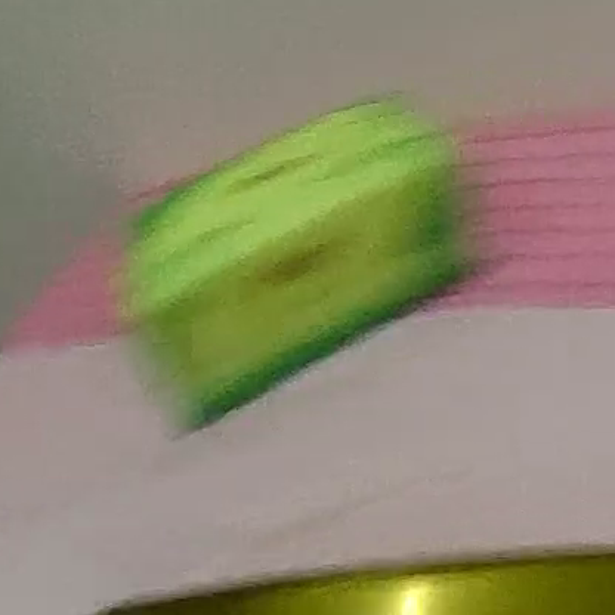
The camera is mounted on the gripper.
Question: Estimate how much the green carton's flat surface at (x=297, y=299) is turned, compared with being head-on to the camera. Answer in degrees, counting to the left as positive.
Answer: -13

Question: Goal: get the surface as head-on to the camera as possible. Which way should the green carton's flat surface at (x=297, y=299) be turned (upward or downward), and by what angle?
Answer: turn it 26 degrees up

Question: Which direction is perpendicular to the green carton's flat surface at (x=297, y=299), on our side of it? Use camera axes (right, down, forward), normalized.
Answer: x=0.22, y=0.44, z=-0.87

